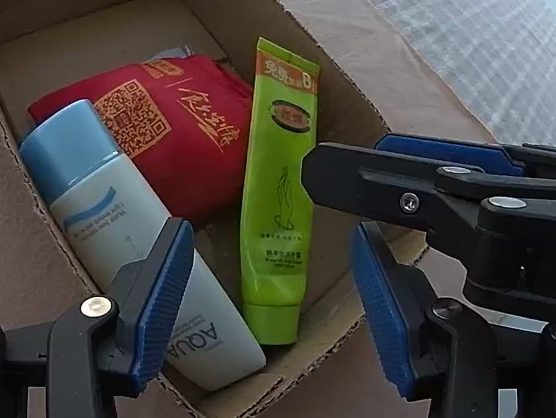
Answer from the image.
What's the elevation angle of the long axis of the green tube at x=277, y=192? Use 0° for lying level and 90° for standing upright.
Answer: 14 degrees
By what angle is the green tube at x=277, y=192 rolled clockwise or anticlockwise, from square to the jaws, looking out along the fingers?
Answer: clockwise by 4 degrees
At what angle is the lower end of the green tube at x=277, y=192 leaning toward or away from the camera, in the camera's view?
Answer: toward by 13 degrees
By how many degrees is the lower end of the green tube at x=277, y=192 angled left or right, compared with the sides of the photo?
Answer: left by 3 degrees
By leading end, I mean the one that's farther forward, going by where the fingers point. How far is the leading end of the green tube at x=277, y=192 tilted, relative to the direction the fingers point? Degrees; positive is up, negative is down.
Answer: 54
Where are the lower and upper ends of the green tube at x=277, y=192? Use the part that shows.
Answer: x=269, y=344 and x=285, y=39
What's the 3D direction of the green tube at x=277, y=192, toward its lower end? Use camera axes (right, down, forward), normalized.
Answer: [-0.05, 0.99, -0.15]
